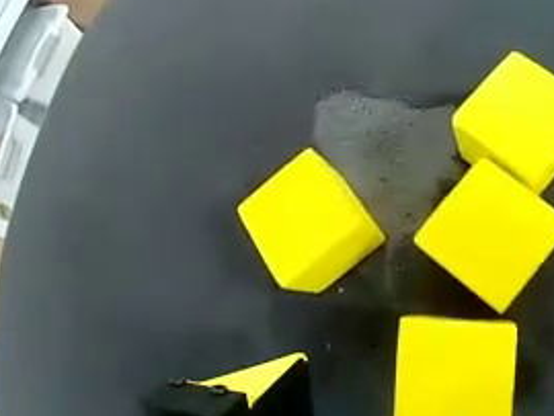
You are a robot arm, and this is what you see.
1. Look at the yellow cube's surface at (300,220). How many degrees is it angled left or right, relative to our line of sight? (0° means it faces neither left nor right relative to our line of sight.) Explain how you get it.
Normal (right, down, forward): (-0.41, -0.26, -0.88)
Result: left by 22°
